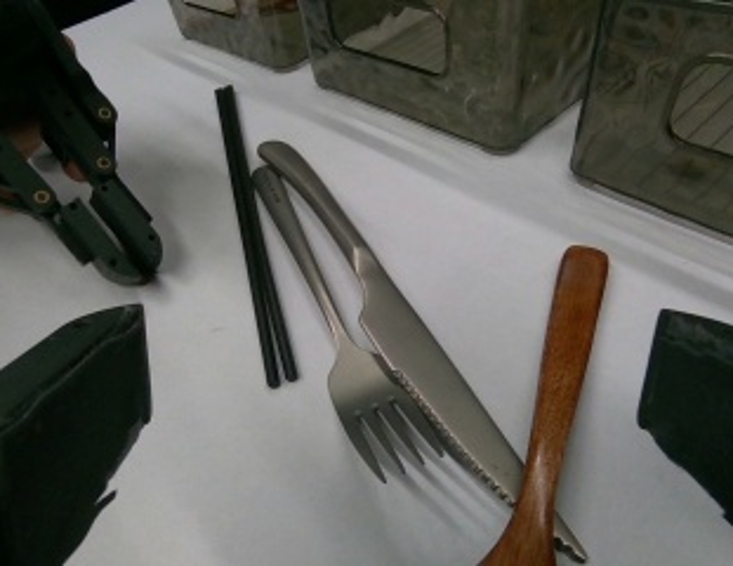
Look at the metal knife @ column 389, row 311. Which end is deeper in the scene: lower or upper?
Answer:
The upper end.
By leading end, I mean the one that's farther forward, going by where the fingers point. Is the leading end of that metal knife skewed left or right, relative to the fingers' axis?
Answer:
Left.
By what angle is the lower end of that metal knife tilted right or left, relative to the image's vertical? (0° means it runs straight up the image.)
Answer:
32 degrees right.
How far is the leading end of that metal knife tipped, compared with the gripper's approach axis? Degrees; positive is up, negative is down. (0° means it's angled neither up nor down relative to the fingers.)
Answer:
26
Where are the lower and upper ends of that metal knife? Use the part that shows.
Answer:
column 510, row 505 and column 278, row 132
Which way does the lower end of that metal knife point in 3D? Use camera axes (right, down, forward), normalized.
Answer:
[0.39, 0.64, -0.66]
